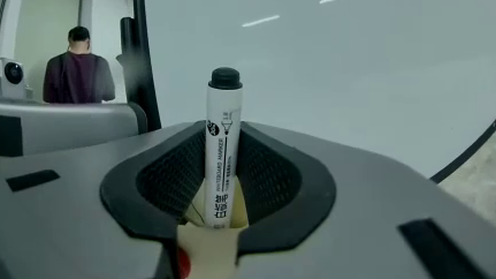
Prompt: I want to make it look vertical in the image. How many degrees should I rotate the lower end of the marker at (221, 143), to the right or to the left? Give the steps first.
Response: Ends: lower (215, 227); upper (226, 67)
Result: Turn it to the right by 4°.

